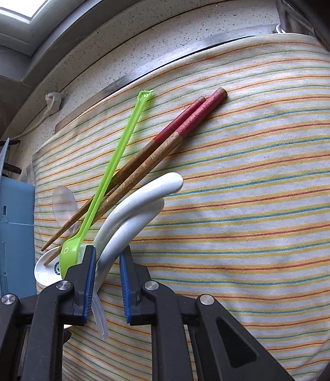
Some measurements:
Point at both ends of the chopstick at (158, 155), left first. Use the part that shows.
(90, 221) and (225, 90)

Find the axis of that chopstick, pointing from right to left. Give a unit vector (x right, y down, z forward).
[-0.74, 0.65, 0.16]

